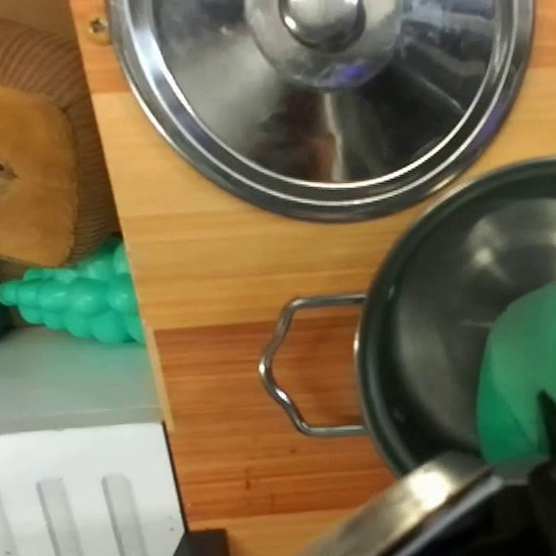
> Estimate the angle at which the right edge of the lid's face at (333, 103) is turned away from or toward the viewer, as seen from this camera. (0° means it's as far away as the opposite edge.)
toward the viewer by 8 degrees
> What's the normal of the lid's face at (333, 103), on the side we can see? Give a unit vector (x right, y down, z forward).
[-0.20, 0.25, -0.95]
